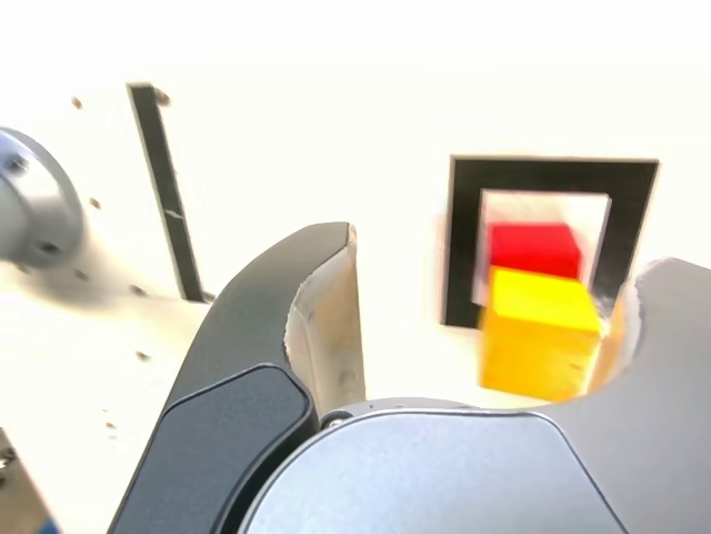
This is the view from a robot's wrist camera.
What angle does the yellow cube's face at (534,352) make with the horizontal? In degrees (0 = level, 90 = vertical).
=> 3 degrees
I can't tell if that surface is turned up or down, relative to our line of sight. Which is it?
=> down
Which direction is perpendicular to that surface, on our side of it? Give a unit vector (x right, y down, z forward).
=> x=-0.27, y=0.47, z=-0.84
